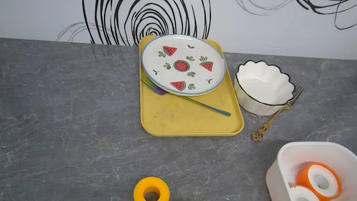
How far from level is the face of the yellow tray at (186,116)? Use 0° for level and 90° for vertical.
1°
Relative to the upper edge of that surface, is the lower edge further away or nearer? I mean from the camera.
nearer
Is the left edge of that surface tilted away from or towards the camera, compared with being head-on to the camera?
towards
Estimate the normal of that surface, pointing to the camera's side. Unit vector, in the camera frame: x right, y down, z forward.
x=0.12, y=-0.72, z=-0.68
